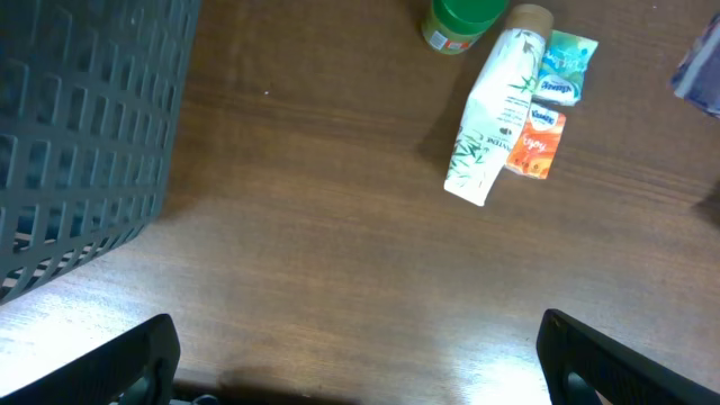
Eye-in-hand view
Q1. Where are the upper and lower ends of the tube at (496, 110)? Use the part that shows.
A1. (536, 5) and (462, 199)

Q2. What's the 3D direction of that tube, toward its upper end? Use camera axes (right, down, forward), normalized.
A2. (0.33, -0.94, -0.11)

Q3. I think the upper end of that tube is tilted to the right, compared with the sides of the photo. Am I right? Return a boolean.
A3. true

